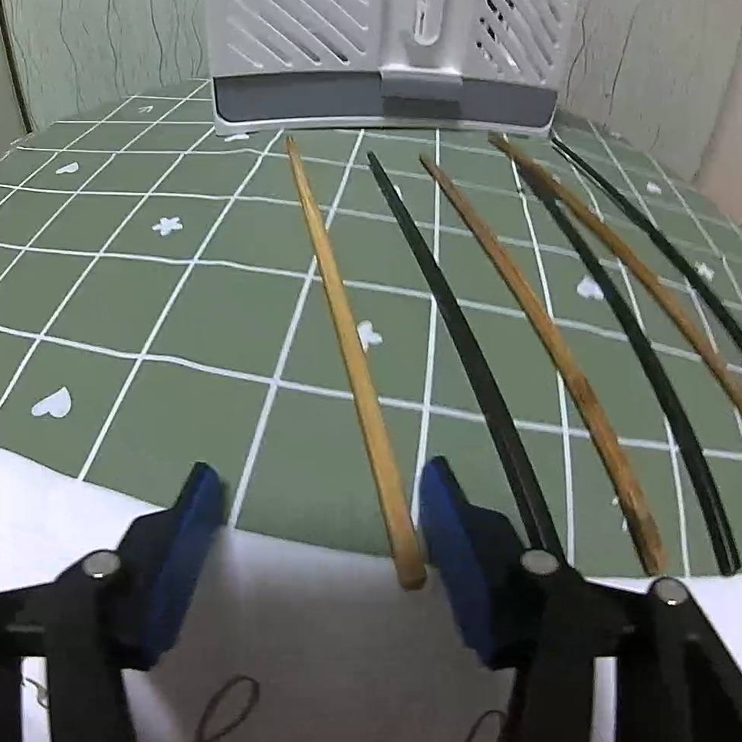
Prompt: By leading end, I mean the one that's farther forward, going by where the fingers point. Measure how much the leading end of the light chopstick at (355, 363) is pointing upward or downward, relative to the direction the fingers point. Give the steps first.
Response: Ends: upper (288, 138); lower (416, 590)
Axis, lower to upper (right, down, forward): (-0.24, -0.79, 0.57)
Fingers: (-0.12, -0.29, 0.95)
Result: Upward by 36°

